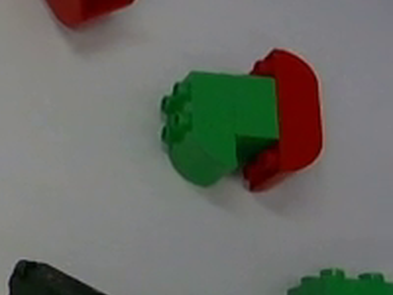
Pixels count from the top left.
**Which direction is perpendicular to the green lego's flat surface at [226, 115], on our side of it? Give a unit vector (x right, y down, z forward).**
(0.35, -0.35, -0.87)

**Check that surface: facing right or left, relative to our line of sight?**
right

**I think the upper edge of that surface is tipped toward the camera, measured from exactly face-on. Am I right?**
no

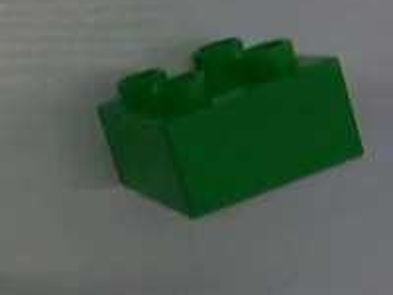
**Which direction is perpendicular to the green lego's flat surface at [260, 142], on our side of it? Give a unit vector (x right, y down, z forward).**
(0.42, 0.15, -0.89)

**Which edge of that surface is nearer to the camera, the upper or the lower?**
upper

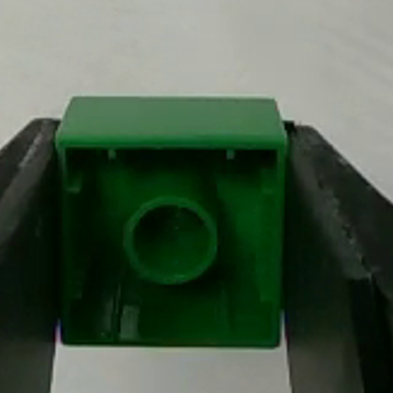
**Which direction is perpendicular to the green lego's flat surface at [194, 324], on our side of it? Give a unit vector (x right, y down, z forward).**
(0.02, 0.28, -0.96)

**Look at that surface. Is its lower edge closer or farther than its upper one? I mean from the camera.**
farther

